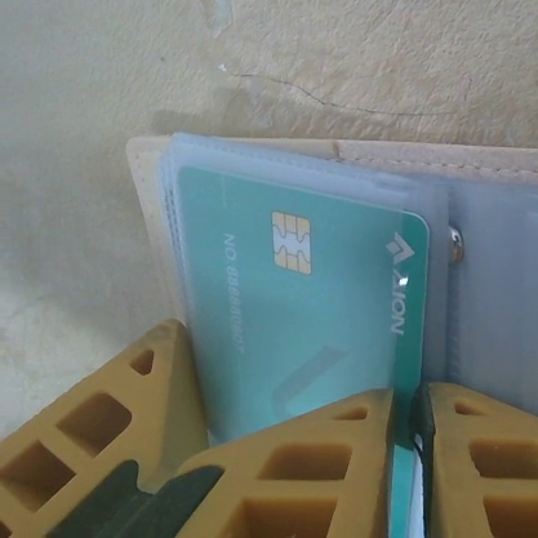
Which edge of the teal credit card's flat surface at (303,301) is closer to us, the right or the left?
right

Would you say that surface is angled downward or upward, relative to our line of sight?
down

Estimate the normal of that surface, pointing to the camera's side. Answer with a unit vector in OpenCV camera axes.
(-0.67, 0.36, -0.65)

